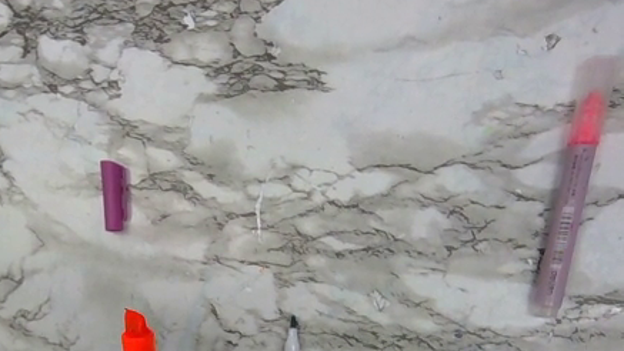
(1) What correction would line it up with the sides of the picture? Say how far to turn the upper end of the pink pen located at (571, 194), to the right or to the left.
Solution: turn it to the left by 13 deg
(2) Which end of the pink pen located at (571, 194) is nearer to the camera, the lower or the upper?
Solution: the lower end
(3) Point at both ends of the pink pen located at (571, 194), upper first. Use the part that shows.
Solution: (604, 56) and (544, 316)
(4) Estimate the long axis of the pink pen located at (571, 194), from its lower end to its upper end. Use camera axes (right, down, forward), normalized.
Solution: (0.15, -0.97, 0.21)
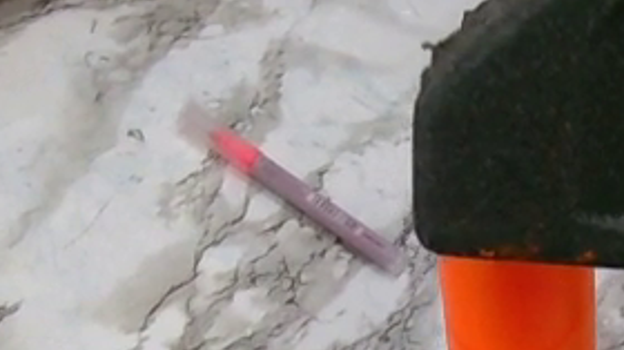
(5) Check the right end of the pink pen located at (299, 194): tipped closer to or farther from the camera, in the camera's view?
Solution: closer to the camera
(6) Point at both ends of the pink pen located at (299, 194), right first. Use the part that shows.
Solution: (403, 267) and (182, 112)
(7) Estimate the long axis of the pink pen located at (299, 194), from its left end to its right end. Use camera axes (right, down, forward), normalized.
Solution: (0.77, 0.51, -0.39)
